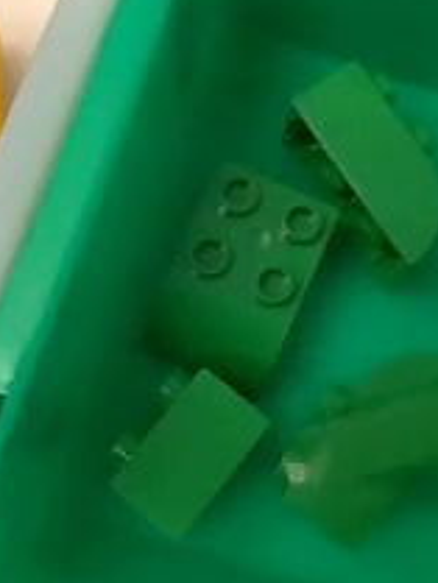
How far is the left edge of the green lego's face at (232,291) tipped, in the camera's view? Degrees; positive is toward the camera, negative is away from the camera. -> 0
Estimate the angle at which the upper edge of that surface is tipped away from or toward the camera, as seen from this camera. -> Away from the camera by 8 degrees
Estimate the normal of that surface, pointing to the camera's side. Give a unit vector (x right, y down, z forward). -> x=-0.01, y=-0.14, z=-0.99
